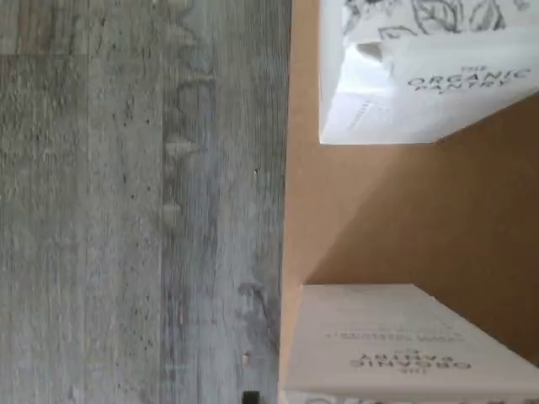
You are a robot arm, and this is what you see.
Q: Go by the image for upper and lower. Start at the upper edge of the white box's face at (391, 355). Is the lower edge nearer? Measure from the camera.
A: Yes.
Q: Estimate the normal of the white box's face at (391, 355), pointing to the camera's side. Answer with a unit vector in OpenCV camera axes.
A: x=-0.02, y=-1.00, z=0.03
